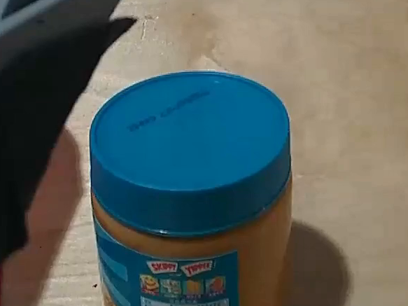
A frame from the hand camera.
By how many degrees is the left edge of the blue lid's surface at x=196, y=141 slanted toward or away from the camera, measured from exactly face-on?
3 deg away

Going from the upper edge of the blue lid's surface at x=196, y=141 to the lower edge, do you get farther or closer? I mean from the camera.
Closer

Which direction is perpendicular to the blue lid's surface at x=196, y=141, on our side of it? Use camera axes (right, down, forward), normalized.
[-0.03, -0.77, -0.63]

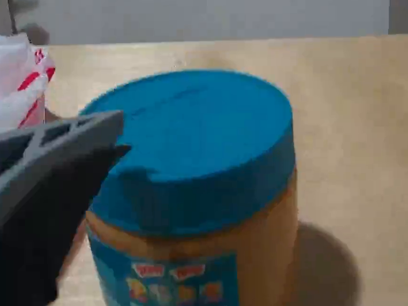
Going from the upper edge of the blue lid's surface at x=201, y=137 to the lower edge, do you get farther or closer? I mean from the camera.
Closer

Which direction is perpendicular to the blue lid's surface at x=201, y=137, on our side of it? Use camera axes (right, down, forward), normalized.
[-0.09, -0.82, -0.57]

